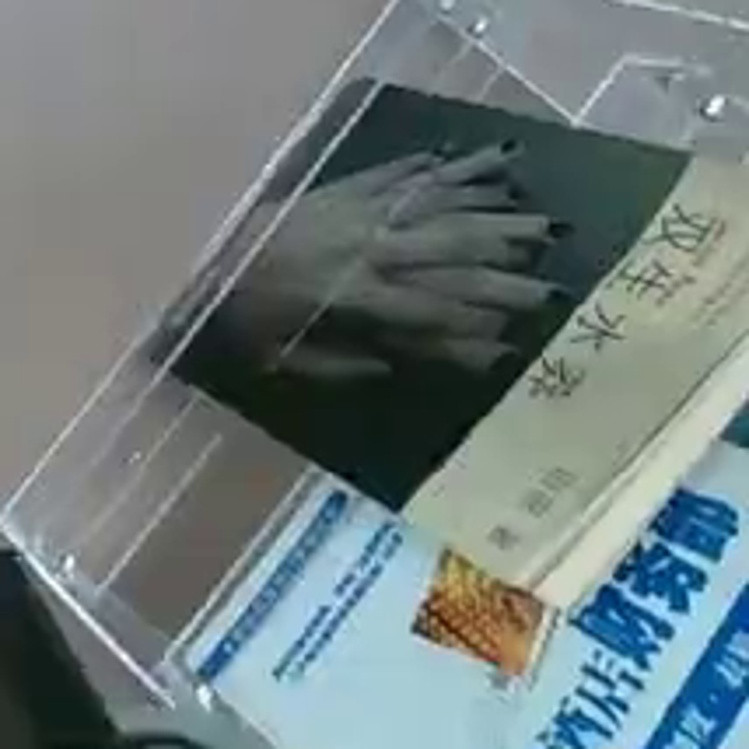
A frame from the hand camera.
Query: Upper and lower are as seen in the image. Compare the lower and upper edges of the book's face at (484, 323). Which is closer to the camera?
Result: Lower.
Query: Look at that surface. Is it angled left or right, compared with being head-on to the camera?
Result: Left.
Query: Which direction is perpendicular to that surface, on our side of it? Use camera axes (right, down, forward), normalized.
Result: x=-0.50, y=-0.51, z=-0.70
